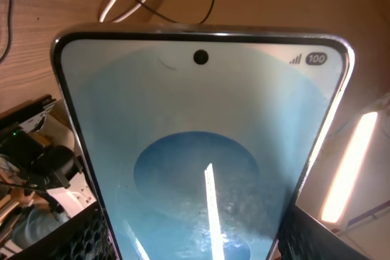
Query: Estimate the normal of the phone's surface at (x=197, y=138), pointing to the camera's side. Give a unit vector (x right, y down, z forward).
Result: x=-0.02, y=0.51, z=-0.86
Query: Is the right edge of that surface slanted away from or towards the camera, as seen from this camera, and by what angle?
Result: towards by 1°
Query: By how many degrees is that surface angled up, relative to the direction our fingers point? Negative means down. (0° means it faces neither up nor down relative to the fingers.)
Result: -5
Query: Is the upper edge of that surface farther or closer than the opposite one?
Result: closer
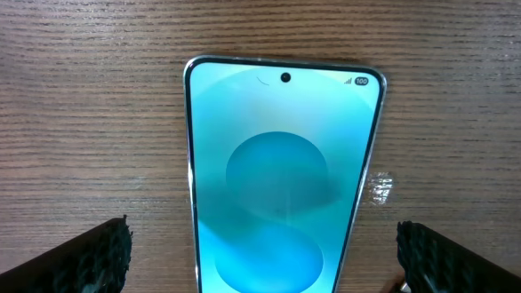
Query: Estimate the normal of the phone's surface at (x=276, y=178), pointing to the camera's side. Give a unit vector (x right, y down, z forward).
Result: x=-0.04, y=0.46, z=-0.89
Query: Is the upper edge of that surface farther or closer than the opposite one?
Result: closer
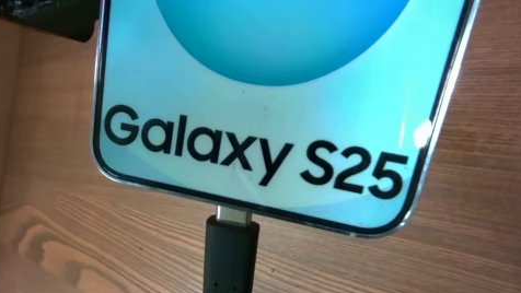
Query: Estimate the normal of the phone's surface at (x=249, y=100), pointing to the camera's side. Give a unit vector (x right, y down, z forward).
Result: x=-0.19, y=-0.04, z=-0.98
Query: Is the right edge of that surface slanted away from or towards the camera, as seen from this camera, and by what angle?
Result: towards by 13°
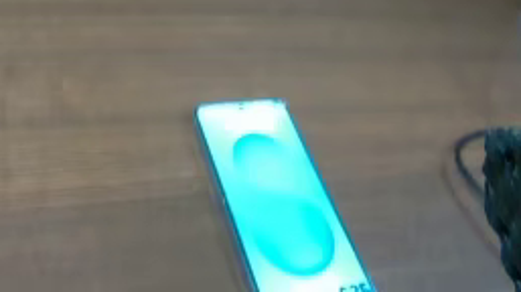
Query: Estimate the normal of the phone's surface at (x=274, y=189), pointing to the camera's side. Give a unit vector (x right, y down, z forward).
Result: x=0.32, y=-0.58, z=-0.75
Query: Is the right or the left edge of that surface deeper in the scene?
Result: right
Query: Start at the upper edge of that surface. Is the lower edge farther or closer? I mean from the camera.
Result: closer
